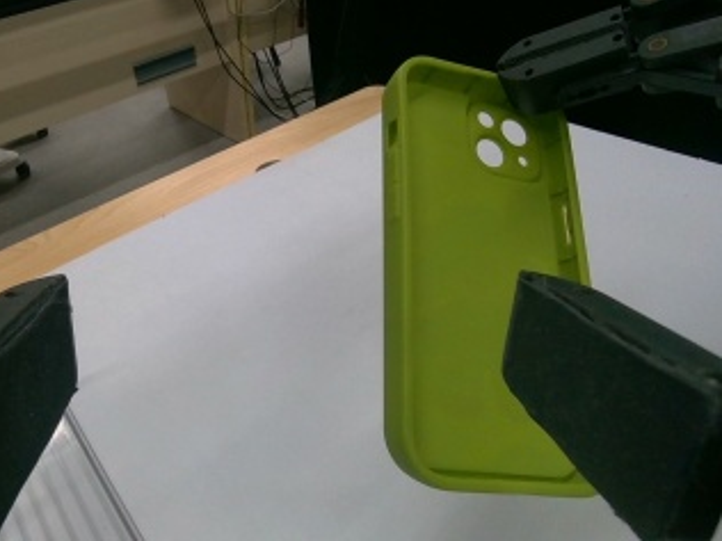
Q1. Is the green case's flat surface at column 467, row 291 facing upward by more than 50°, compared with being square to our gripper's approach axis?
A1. no

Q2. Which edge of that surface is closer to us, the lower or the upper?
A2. lower

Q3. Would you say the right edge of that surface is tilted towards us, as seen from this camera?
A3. no

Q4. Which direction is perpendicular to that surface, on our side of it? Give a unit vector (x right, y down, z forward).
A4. [0.48, -0.28, -0.83]

